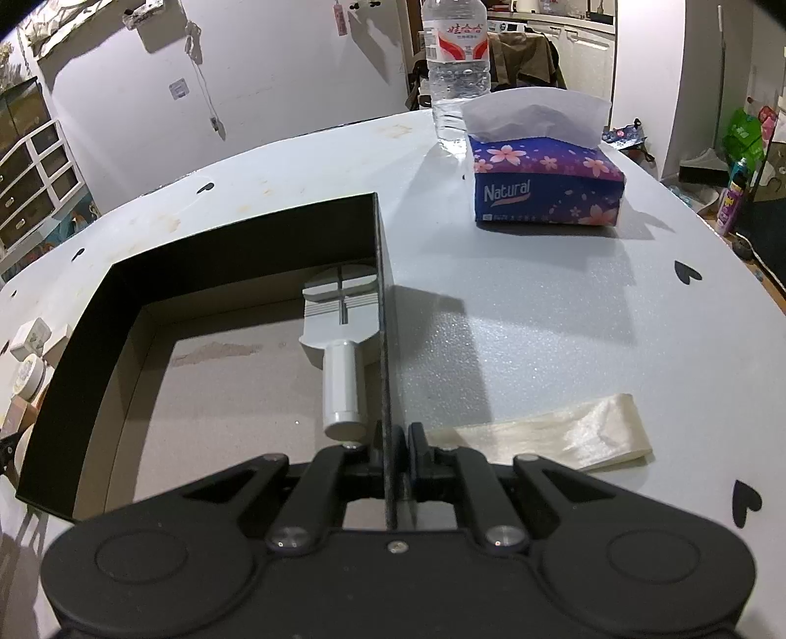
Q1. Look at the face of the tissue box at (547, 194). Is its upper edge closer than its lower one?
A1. Yes

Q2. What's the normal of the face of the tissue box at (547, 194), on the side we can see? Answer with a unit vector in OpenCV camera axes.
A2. (-0.11, 0.71, -0.69)

